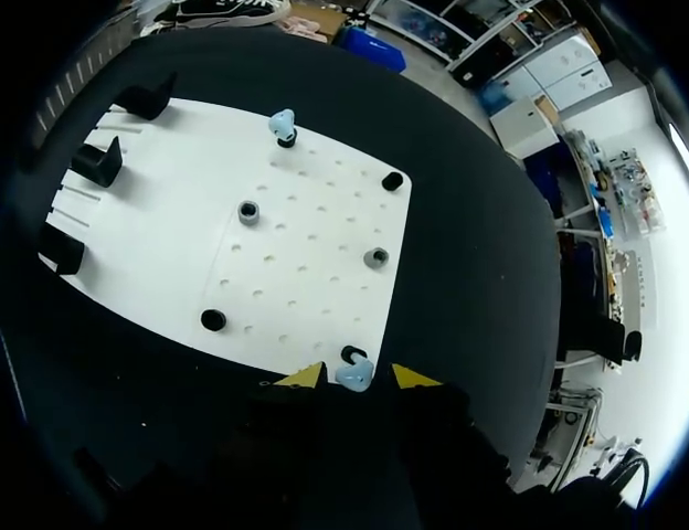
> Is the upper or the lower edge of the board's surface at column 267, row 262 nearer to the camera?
Lower.
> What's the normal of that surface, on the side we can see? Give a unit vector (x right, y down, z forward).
[0.34, -0.17, -0.92]
